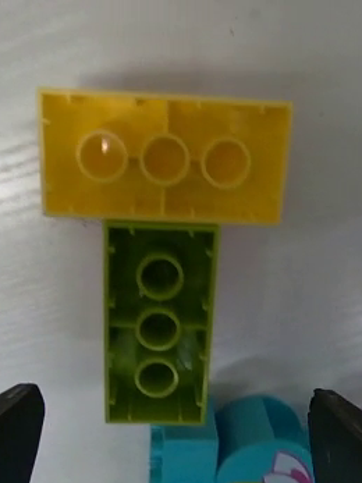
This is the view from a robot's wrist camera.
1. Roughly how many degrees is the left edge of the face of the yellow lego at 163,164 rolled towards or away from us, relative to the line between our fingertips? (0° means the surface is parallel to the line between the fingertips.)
Towards by 4 deg
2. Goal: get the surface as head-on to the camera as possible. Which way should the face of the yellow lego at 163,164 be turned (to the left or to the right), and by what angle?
Turn it left by 1 deg
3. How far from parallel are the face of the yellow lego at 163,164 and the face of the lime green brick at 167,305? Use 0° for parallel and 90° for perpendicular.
3 deg
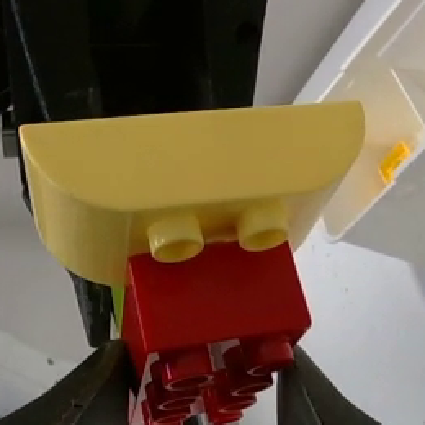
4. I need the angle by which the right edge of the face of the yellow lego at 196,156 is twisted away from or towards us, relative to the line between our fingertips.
Away by 11 deg
